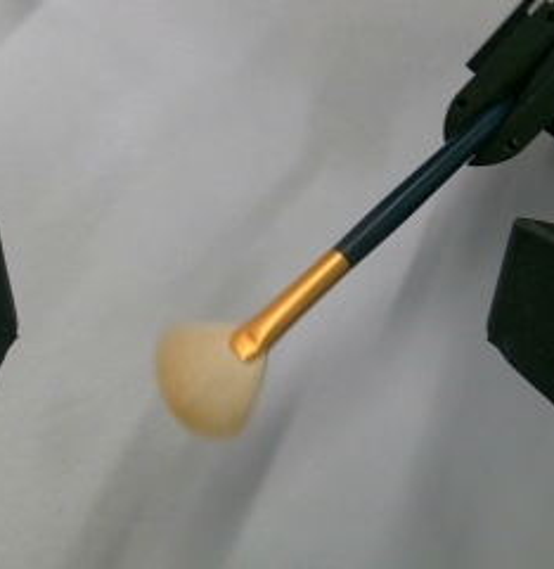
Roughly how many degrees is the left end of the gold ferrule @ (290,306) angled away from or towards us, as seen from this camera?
Away by 2°.
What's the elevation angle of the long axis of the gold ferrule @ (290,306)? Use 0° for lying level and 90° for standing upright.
24°.
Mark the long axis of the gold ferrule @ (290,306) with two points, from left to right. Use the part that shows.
(237,354) and (344,256)
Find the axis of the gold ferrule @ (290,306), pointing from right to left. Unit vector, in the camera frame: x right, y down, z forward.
[-0.73, 0.68, 0.03]
